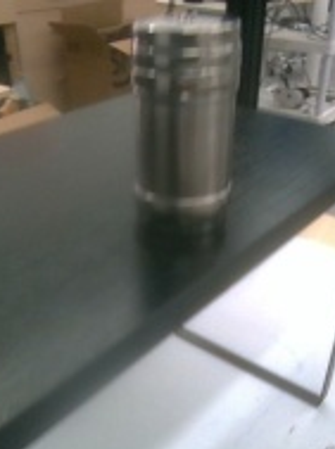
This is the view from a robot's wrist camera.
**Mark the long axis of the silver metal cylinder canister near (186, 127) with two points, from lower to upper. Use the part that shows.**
(179, 229) and (193, 15)

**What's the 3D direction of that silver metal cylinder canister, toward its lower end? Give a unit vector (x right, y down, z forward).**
[-0.04, 0.88, 0.47]

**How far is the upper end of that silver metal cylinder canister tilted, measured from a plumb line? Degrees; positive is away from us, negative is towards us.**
-1

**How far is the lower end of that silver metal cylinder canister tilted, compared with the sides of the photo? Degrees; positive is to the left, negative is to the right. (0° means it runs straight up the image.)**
4

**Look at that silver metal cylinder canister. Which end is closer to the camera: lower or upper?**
upper

